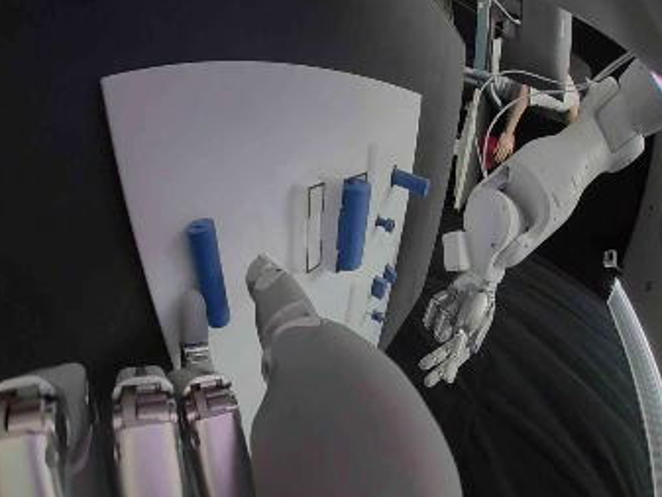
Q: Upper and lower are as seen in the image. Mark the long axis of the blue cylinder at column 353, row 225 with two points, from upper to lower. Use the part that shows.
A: column 357, row 178 and column 347, row 272
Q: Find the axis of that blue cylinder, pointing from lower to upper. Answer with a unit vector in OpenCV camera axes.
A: (0.09, -0.89, -0.45)
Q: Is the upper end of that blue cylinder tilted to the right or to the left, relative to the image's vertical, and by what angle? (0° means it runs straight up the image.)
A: 6° to the right.
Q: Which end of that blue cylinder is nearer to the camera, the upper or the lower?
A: The upper end.
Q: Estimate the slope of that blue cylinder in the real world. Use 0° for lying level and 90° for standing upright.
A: 3°.
